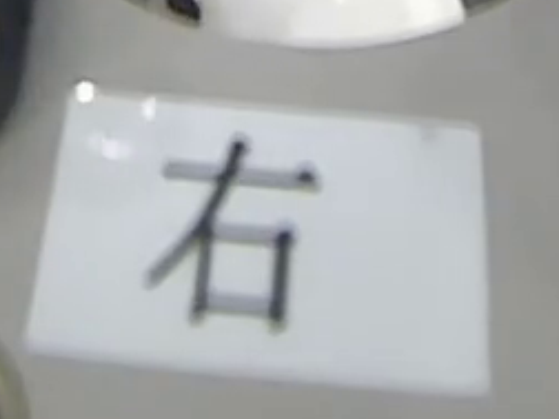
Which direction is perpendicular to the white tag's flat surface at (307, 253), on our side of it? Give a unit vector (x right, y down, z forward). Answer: (0.02, -0.31, -0.95)
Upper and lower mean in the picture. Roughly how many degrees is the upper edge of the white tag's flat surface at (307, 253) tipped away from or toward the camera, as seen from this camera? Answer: Away from the camera by 17 degrees
